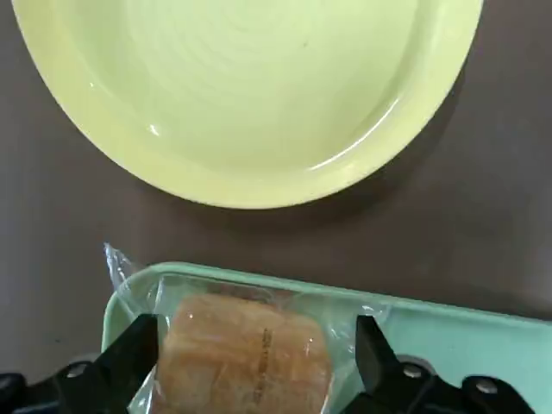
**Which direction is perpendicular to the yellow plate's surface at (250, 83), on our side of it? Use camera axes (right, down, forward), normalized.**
x=0.01, y=0.16, z=-0.99

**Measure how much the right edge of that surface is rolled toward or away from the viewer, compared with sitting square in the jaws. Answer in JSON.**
{"direction": "away", "degrees": 2}

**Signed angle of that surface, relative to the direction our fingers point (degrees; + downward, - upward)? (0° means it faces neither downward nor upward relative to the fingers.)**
3

